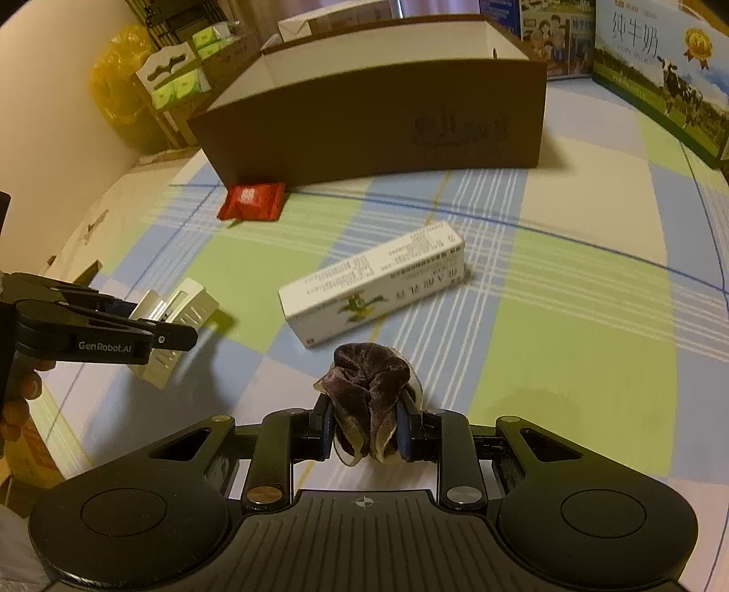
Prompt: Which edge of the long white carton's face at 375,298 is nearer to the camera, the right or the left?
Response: Left.

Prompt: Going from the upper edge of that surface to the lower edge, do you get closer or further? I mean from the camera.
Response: Further.

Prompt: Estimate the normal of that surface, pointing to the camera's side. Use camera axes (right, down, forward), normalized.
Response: (0.32, 0.65, -0.69)

